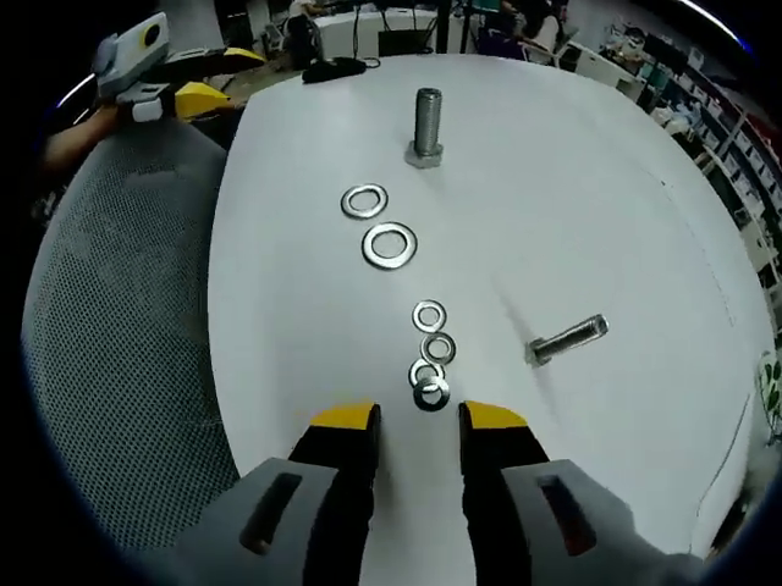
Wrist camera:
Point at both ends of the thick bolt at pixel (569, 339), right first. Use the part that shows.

(606, 321) and (531, 355)

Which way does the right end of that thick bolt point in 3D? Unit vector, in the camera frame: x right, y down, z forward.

[-0.04, -0.39, -0.92]

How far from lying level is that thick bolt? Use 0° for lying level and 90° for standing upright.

88 degrees

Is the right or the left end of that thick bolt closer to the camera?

right

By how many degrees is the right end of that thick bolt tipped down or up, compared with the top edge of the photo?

24 degrees up

